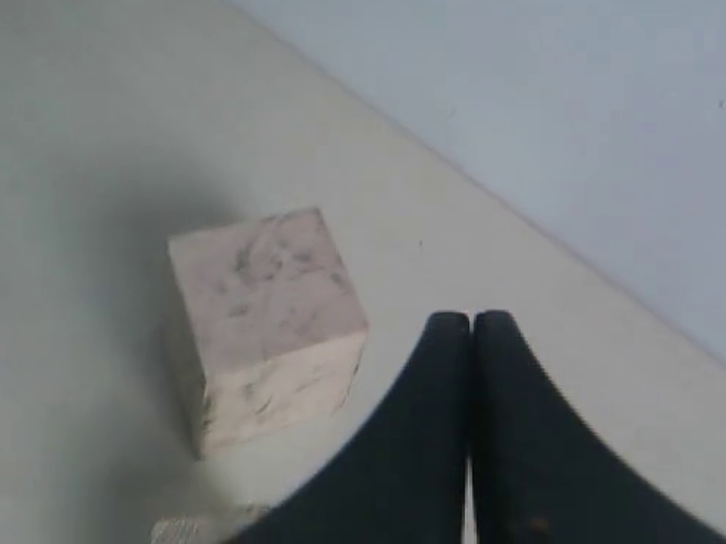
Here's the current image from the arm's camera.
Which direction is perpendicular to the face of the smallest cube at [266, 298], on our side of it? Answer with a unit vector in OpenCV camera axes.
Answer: x=0.12, y=-0.56, z=-0.82
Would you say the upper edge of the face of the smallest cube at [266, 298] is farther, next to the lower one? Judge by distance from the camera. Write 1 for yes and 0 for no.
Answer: 1
